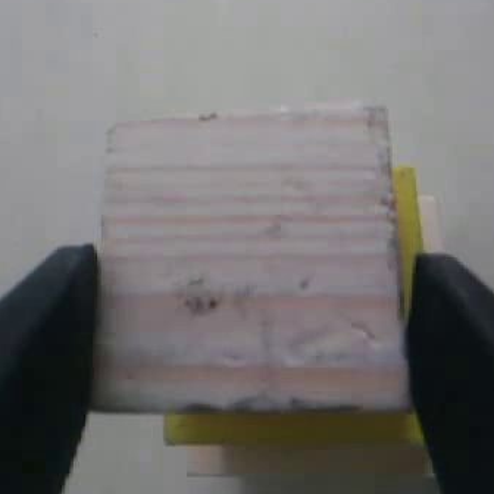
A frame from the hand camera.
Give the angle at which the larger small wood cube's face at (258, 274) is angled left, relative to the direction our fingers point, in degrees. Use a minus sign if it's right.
13
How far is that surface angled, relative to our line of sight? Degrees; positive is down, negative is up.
-9
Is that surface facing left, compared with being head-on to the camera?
yes
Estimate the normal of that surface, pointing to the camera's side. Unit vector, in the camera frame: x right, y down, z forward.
(-0.18, -0.18, -0.97)
